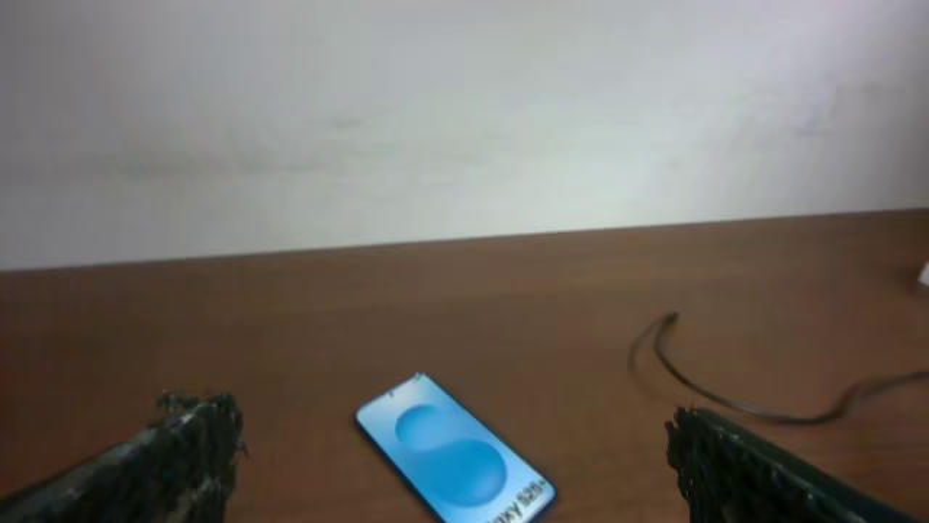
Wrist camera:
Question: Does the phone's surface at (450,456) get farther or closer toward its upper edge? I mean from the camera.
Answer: Farther.

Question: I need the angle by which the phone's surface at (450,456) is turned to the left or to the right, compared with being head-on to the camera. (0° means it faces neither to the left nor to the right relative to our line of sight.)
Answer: 3 degrees left.

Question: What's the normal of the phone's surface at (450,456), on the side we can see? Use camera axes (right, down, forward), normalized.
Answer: (-0.03, -0.86, -0.51)

